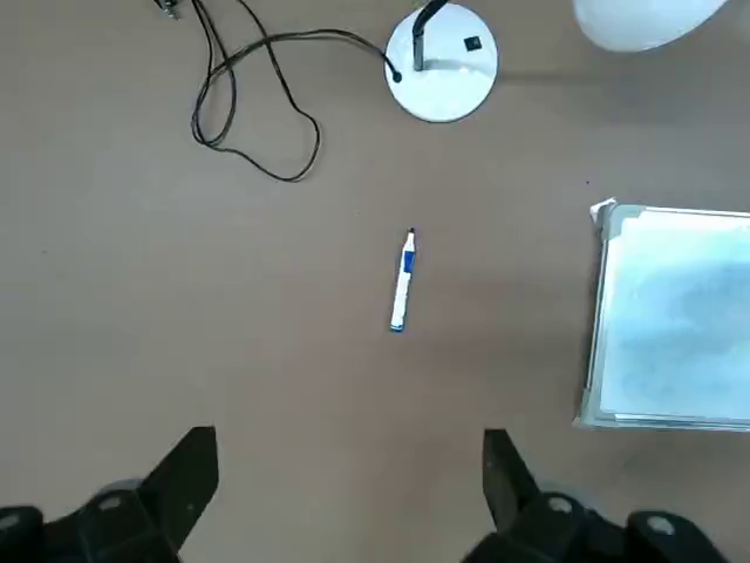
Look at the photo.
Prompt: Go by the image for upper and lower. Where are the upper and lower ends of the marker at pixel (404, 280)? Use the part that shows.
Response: (412, 229) and (395, 331)

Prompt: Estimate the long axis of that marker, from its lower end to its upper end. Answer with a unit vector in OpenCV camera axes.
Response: (0.16, -0.99, -0.07)

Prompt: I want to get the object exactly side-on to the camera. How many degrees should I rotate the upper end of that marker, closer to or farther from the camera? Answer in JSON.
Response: {"turn": "farther", "degrees": 3}

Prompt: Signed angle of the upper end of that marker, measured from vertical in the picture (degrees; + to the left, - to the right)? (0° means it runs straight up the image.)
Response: -9

